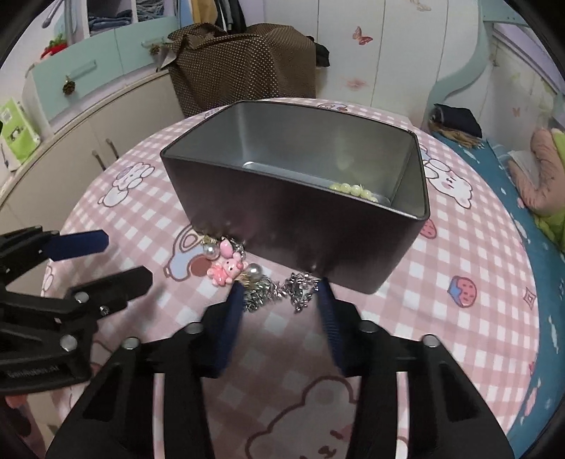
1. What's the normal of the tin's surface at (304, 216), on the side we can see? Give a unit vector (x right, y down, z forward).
[-0.40, 0.71, -0.58]
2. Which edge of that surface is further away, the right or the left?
left
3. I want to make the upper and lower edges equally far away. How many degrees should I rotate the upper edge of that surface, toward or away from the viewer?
turn it away from the viewer by 46 degrees
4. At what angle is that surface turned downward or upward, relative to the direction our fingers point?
down by 38 degrees
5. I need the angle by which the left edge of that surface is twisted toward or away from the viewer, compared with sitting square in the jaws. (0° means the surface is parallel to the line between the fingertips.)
away by 24 degrees
